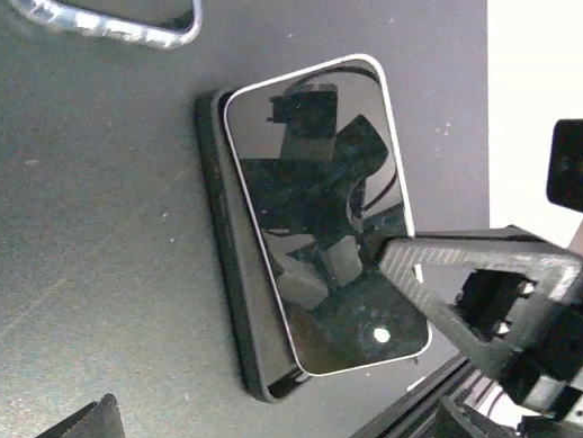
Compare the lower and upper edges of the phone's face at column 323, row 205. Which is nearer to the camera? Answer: upper
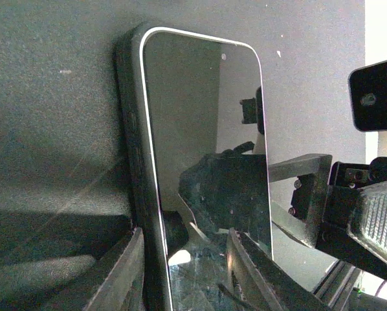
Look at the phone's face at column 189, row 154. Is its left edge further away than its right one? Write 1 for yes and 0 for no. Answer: 0
